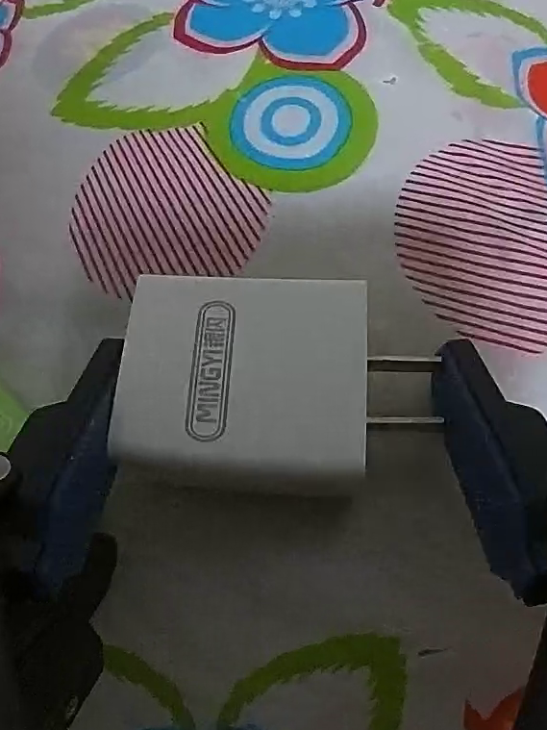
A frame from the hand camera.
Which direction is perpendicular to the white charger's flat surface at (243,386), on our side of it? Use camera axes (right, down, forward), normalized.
(-0.08, -0.39, -0.92)
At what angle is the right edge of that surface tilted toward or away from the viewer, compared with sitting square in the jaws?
4 degrees toward.
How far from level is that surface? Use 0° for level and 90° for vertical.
4 degrees.
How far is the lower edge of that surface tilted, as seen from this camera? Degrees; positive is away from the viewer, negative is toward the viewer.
-21
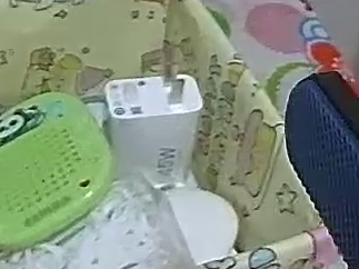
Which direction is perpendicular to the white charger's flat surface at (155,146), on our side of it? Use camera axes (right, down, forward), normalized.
(0.22, 0.72, -0.66)
